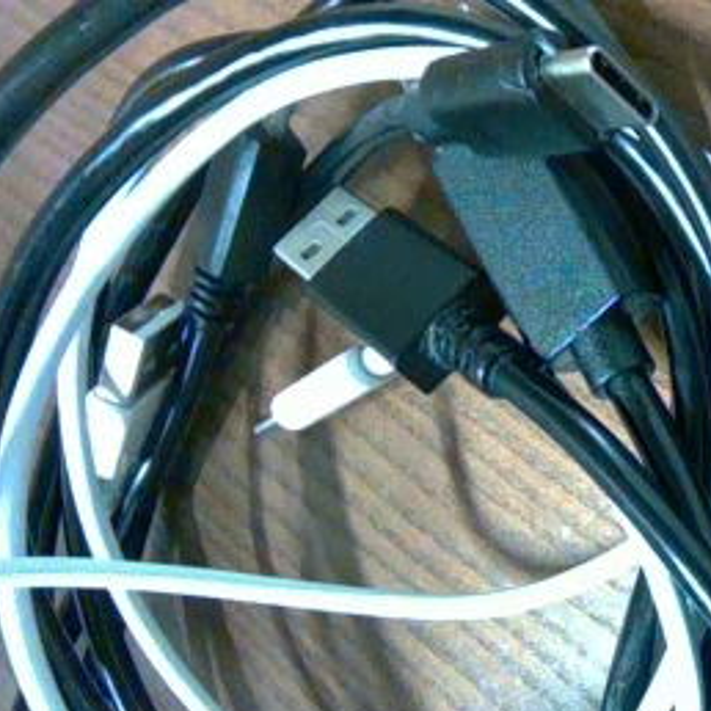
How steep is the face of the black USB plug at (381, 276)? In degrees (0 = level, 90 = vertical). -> 24 degrees
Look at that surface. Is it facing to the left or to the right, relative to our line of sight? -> left
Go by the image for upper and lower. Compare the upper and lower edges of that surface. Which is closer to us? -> lower
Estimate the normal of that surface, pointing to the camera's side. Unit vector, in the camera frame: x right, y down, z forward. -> x=-0.55, y=-0.46, z=-0.69
